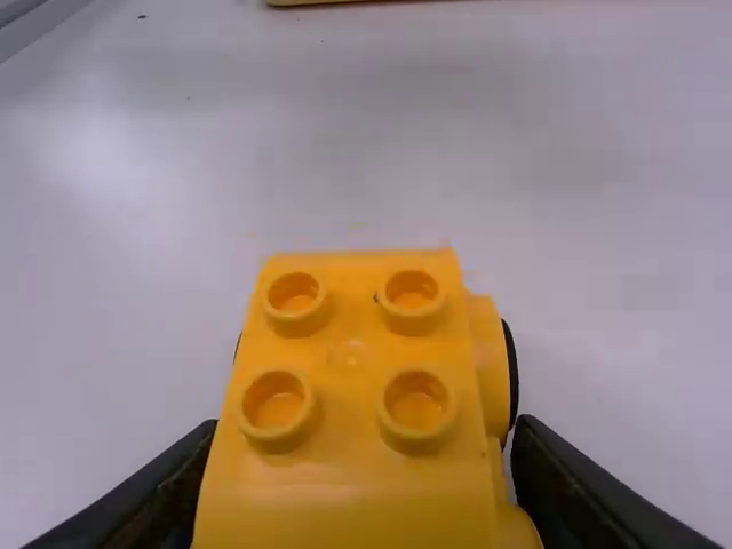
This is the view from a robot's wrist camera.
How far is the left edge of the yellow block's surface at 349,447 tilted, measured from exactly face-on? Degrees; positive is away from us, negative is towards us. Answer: 7
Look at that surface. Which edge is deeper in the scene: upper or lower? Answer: the upper edge
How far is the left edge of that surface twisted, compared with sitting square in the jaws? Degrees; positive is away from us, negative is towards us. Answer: 4
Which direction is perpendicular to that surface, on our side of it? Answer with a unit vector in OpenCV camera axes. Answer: (-0.09, -0.61, -0.78)
